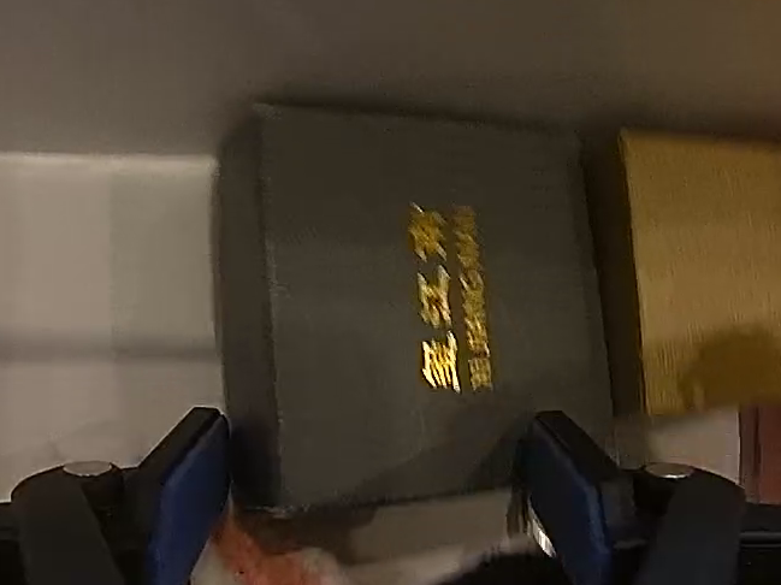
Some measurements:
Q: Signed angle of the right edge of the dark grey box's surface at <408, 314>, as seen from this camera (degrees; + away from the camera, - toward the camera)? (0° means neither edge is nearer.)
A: 23
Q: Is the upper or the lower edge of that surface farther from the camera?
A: upper
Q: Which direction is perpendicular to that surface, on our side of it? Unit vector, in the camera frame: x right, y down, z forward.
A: (0.37, -0.21, -0.91)
